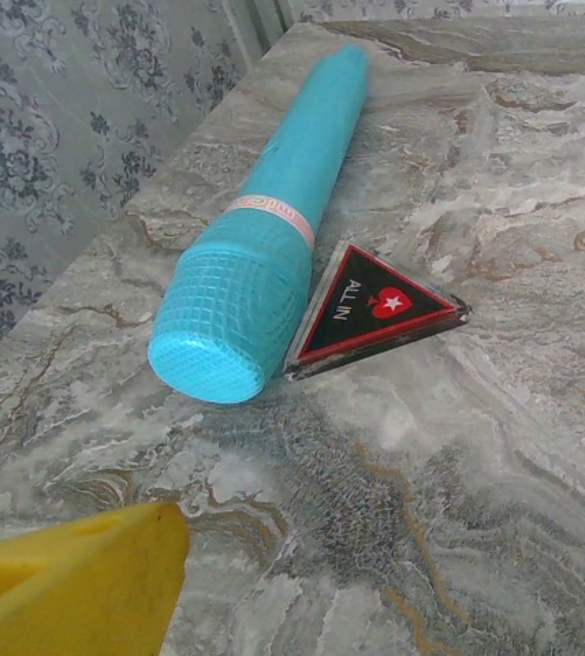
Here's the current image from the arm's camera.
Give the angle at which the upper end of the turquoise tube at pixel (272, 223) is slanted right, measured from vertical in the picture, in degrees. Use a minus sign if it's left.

25

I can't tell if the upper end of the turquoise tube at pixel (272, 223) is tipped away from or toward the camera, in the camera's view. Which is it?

Away

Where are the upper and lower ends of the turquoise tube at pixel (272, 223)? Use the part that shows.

(355, 46) and (192, 396)

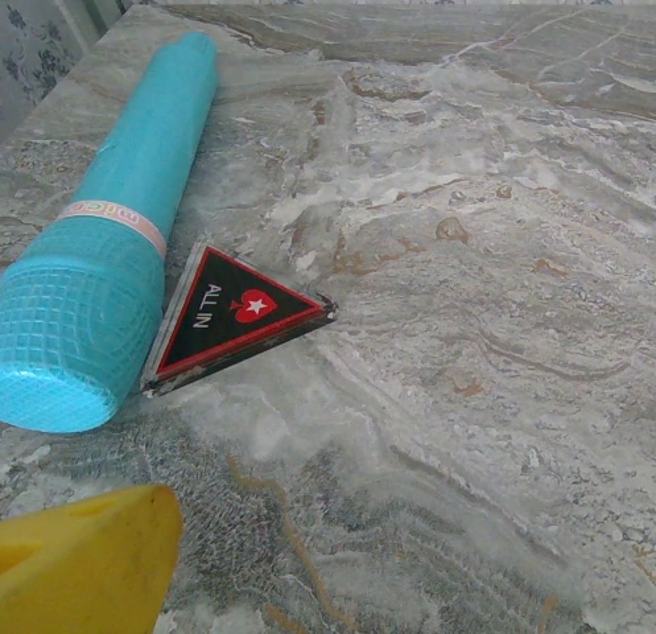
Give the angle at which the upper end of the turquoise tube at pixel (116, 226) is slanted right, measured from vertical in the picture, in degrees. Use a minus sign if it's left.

24

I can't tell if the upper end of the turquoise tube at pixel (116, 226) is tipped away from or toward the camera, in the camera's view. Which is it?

Away

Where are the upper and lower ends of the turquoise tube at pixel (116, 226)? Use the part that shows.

(202, 33) and (27, 428)

